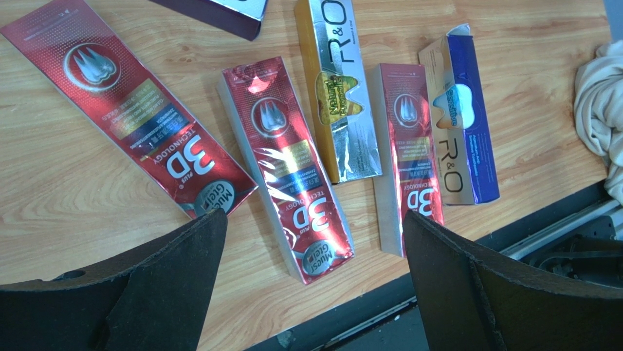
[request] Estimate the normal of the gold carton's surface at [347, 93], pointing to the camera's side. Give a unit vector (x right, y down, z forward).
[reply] x=0.33, y=-0.07, z=-0.94
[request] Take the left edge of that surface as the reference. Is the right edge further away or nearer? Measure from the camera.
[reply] Further away.
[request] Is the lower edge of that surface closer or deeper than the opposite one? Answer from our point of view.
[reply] Closer.
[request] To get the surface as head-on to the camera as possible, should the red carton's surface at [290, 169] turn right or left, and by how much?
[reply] Turn it 19° left.
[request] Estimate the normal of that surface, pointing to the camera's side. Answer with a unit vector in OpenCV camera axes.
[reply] x=0.38, y=-0.06, z=-0.92
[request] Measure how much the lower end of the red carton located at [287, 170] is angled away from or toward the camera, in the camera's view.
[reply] 3° away.
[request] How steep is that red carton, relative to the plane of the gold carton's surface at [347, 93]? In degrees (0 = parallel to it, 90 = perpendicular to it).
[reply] 1°.
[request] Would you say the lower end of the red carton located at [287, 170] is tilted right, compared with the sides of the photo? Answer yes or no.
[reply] Yes.
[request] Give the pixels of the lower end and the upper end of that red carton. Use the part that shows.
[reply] [332, 272] and [241, 63]
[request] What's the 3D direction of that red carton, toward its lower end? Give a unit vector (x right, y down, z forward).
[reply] x=0.39, y=0.91, z=0.09
